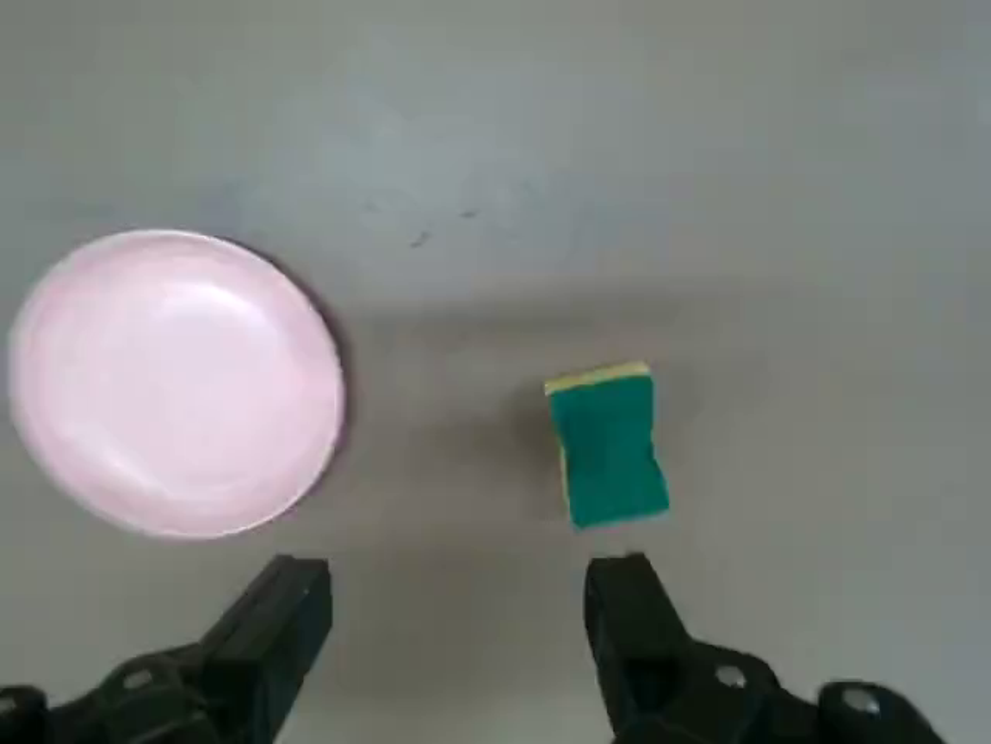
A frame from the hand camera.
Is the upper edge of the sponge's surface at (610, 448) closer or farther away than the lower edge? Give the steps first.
Normal (right, down, forward): [0.04, 0.20, -0.98]
Result: Closer
